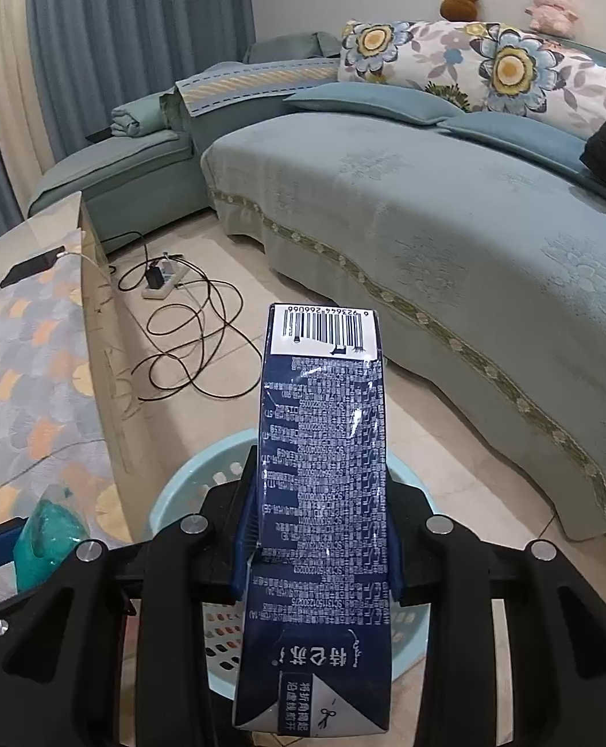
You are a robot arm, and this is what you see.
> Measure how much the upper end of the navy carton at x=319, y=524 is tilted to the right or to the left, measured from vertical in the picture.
3° to the right
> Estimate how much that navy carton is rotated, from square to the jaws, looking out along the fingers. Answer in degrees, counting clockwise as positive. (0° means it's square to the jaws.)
4
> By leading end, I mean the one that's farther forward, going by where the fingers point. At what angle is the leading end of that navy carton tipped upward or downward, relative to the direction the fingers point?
48° upward
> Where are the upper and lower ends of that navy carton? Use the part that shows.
x=331, y=304 and x=305, y=736
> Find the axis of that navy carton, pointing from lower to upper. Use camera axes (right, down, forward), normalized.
x=0.08, y=-0.89, z=0.45
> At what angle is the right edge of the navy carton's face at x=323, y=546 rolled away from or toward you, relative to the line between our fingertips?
2° toward me
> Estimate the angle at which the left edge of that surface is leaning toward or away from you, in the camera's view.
1° away from me
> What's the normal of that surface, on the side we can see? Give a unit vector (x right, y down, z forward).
x=-0.07, y=-0.45, z=-0.89
